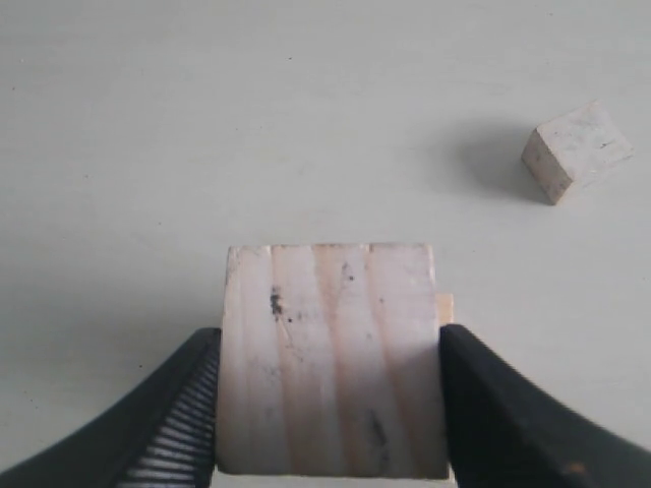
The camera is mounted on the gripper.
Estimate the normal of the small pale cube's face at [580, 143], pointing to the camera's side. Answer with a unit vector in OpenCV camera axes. [-0.17, -0.27, -0.95]
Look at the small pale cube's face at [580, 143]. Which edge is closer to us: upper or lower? lower
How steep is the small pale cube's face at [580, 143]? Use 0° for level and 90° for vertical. 1°
